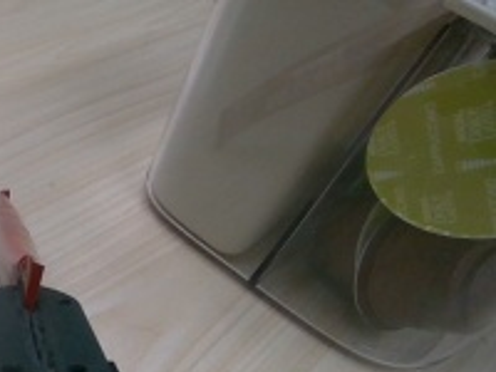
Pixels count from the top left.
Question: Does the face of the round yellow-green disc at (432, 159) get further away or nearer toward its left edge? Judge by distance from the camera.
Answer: Further away.

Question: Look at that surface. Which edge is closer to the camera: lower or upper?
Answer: Upper.

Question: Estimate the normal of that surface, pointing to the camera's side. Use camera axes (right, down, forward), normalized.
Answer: x=-0.39, y=0.38, z=-0.84

